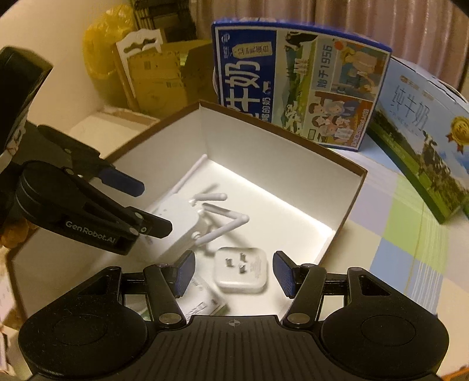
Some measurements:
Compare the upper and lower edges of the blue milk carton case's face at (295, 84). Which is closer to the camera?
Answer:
The upper edge
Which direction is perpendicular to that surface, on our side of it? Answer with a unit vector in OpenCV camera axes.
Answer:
x=-0.12, y=0.77, z=-0.63
